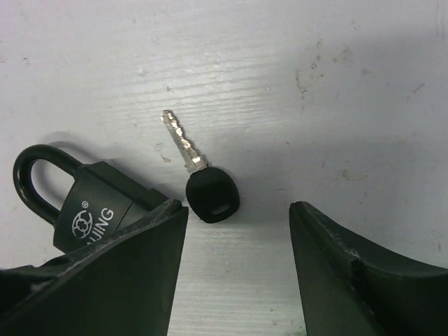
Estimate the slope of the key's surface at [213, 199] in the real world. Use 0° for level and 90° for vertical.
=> 2°
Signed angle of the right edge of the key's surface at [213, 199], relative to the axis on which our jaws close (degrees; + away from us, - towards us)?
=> -8
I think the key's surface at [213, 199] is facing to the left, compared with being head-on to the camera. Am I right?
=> yes
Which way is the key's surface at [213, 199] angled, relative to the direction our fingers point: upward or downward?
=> up
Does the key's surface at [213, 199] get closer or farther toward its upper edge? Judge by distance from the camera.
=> closer
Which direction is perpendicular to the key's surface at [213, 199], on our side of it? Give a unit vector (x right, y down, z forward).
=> x=-0.19, y=0.27, z=-0.95
